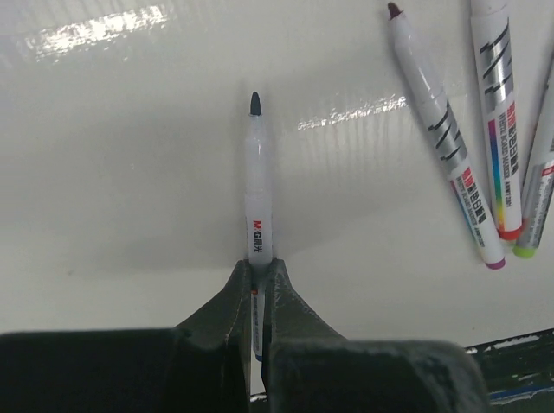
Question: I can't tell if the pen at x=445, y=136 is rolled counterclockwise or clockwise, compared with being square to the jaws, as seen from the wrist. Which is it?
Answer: counterclockwise

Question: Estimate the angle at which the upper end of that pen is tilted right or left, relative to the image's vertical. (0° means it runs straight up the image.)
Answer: left by 22 degrees

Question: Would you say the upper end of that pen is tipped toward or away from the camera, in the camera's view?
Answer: toward

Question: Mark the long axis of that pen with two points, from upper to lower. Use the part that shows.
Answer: x=390, y=2 and x=498, y=268

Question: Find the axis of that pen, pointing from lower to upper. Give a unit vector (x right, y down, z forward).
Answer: (-0.55, -0.71, -0.44)

